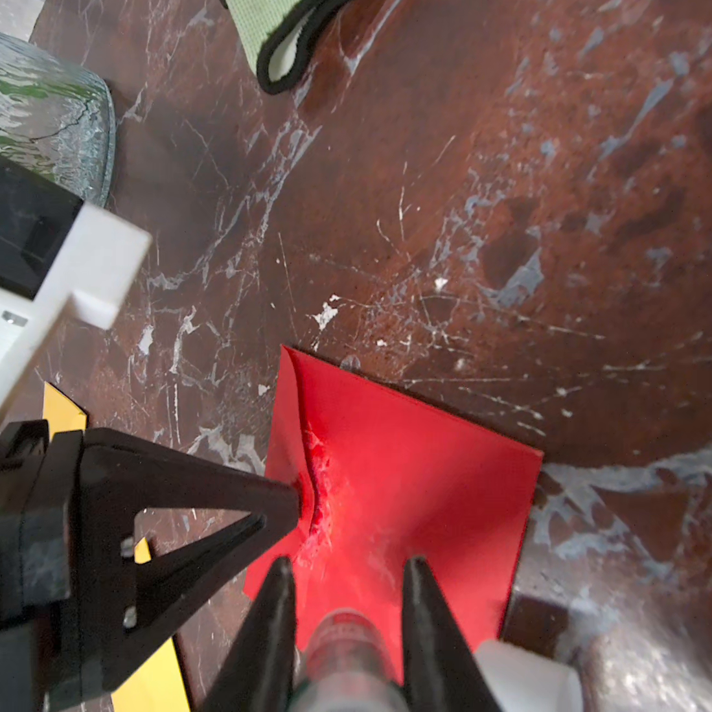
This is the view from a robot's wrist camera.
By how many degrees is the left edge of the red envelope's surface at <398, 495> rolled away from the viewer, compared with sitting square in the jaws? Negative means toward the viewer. 40
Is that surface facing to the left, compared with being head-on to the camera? yep
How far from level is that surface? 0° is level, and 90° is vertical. 1°
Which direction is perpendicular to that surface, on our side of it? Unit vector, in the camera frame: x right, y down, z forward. (-0.62, 0.02, -0.78)
